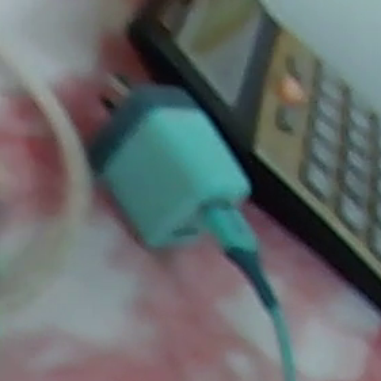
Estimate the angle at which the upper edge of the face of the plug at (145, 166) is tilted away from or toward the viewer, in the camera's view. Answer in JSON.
{"direction": "away", "degrees": 1}

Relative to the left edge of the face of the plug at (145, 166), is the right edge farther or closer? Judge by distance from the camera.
closer

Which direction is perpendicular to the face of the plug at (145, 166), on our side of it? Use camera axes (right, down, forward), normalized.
x=-0.72, y=-0.01, z=-0.70

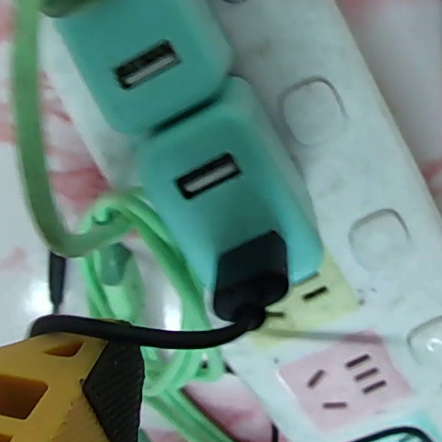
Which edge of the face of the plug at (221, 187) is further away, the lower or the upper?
the lower edge

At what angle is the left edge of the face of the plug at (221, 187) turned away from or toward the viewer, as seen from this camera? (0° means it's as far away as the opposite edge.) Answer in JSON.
{"direction": "away", "degrees": 1}

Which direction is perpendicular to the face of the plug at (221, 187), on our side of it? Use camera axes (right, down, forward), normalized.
x=-0.03, y=0.26, z=-0.97

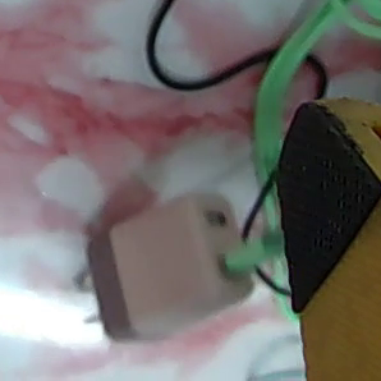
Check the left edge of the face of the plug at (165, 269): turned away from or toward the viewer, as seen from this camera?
away

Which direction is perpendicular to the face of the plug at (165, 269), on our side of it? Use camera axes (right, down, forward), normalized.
x=-0.40, y=-0.13, z=-0.91

